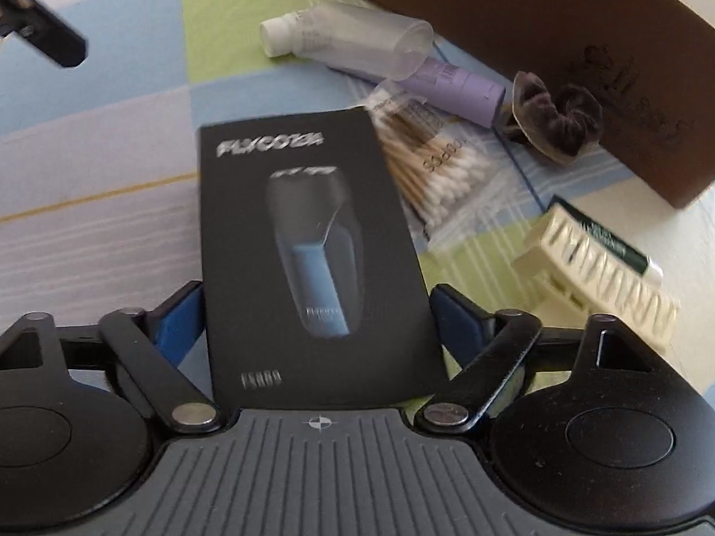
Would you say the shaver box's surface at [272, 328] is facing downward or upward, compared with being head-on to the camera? Up
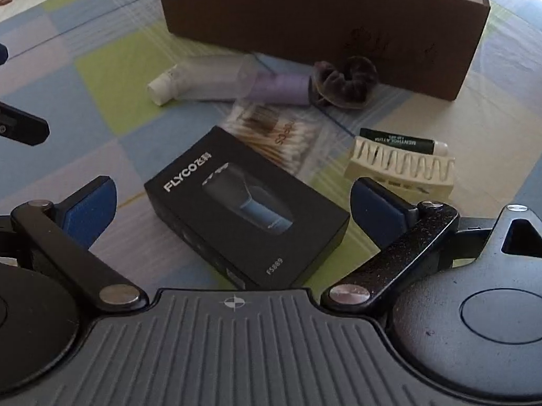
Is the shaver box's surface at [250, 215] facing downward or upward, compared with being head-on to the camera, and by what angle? Up by 28°
